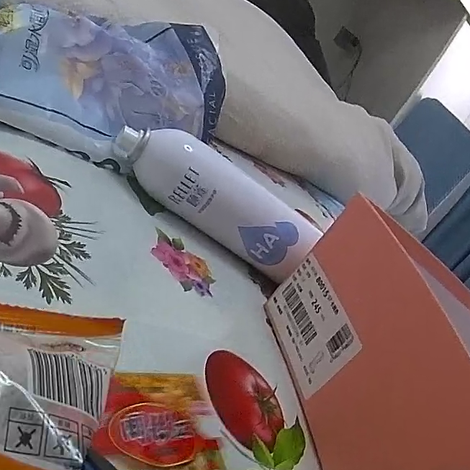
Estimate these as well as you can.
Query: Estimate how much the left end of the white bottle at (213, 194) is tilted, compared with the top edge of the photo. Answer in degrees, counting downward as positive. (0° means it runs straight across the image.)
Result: -36
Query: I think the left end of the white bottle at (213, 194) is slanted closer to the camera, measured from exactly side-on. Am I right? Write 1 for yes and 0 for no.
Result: 1
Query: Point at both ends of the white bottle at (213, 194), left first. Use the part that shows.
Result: (118, 131) and (302, 264)
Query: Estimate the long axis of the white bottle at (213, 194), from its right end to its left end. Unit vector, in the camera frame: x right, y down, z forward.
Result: (-0.79, -0.55, -0.28)
